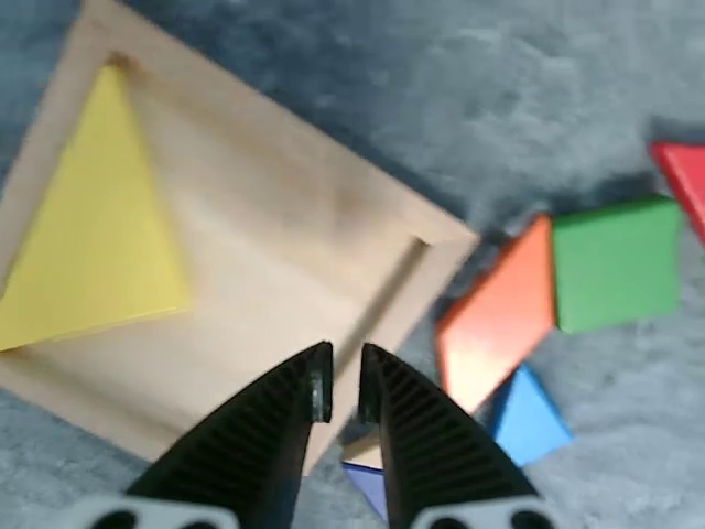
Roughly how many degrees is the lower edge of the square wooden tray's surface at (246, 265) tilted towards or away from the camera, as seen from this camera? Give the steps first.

Normal (right, down, forward): [-0.03, 0.30, -0.95]
Result: away by 18 degrees

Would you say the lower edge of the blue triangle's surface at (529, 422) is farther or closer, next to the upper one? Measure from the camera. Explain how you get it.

Normal (right, down, forward): [-0.04, 0.32, -0.95]
Result: farther

